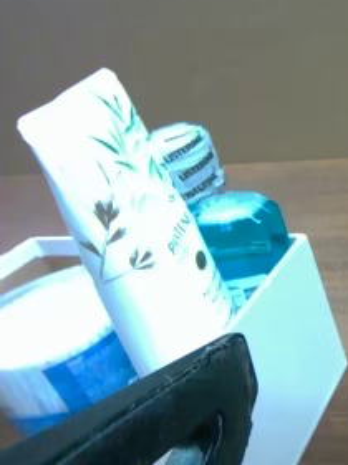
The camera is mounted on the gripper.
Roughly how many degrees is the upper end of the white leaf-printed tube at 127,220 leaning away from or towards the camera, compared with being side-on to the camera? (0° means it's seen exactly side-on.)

13° towards.

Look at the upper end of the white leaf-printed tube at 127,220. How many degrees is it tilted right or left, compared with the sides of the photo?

24° left.

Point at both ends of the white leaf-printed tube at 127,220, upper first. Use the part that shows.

63,75 and 187,355

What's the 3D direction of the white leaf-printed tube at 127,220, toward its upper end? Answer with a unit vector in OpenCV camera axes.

x=-0.34, y=-0.91, z=-0.25

